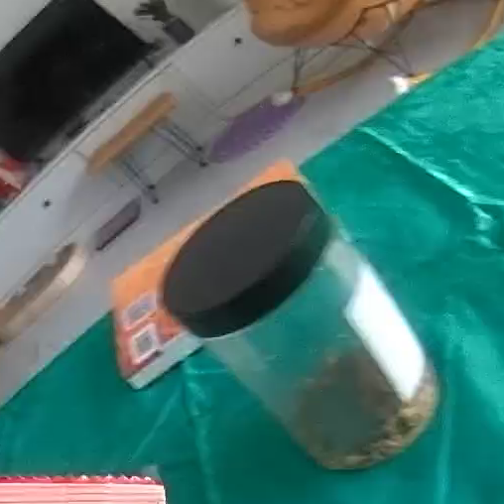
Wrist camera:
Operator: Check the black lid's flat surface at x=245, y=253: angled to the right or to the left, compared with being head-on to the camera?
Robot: To the left
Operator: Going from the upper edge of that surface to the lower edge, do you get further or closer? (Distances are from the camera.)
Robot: Closer
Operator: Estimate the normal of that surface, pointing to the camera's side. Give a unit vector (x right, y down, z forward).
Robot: [-0.58, -0.67, -0.46]
